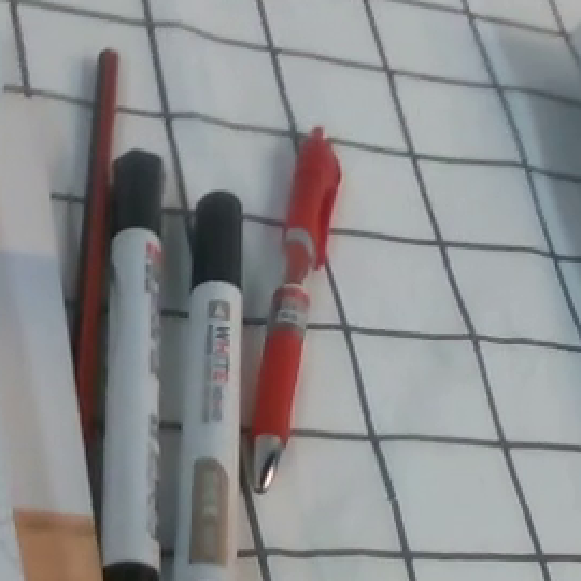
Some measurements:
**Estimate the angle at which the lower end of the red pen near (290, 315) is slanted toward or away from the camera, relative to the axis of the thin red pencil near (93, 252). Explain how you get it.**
Ends: lower (256, 491); upper (325, 128)
Axis, upper to lower (right, down, forward): [-0.13, 0.71, -0.70]
Other ends: lower (80, 441); upper (107, 50)
Other axis, upper to lower: [0.03, 0.76, -0.65]
Result: 3 degrees toward

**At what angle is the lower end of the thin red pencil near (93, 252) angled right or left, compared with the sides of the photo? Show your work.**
Ends: lower (80, 441); upper (107, 50)
Result: 4 degrees left

